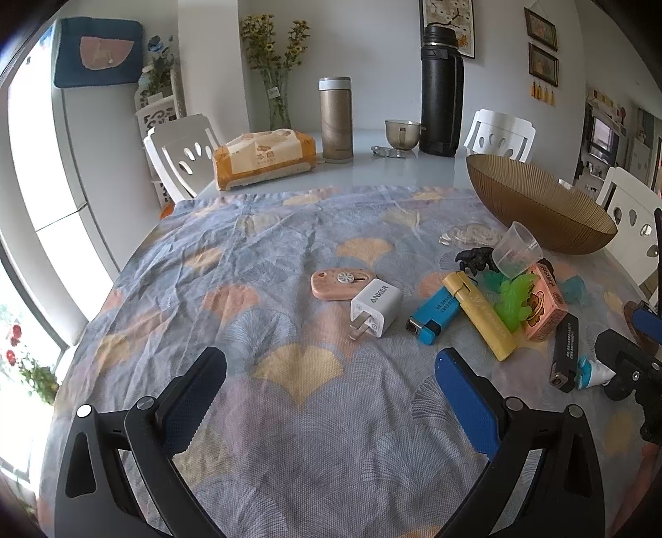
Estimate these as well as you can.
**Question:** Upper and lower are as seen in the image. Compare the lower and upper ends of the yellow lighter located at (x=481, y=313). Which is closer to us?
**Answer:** the lower end

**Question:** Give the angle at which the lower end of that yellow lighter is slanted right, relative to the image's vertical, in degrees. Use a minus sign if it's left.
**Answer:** 35

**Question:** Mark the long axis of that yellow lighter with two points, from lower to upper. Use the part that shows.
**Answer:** (x=509, y=355) and (x=450, y=272)

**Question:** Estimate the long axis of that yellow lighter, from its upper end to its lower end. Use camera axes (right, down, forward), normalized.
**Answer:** [0.38, 0.71, -0.60]

